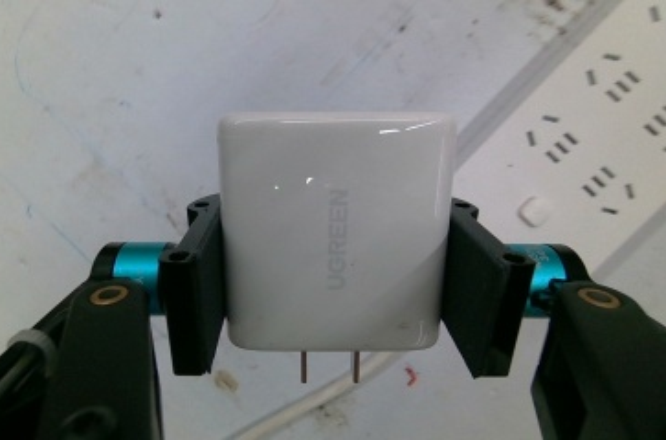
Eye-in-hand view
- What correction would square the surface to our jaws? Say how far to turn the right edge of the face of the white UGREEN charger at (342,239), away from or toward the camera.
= Turn it 1° away from the camera.
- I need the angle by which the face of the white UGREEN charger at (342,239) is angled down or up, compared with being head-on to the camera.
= 17° down.
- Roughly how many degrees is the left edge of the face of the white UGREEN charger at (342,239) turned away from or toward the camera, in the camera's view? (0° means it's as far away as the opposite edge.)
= 6° toward.
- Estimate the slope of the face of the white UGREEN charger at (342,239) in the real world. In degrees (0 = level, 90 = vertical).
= 14°.
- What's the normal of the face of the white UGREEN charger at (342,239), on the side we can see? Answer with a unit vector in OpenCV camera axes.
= [0.08, 0.25, -0.97]
